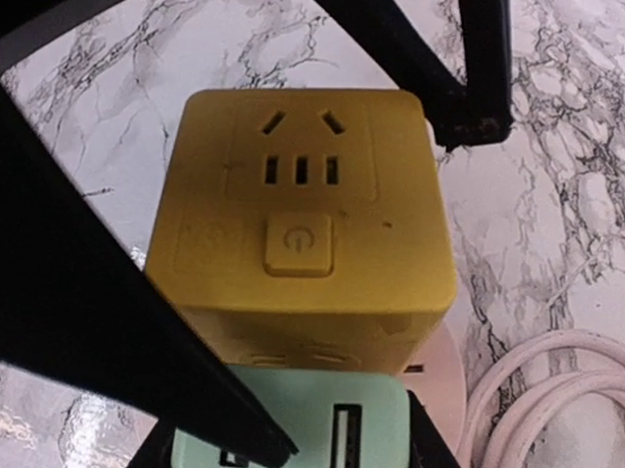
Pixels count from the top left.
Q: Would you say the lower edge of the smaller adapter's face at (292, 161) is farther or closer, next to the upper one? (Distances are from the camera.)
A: Closer
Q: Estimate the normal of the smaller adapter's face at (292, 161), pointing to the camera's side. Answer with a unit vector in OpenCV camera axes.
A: [0.02, -0.52, -0.85]
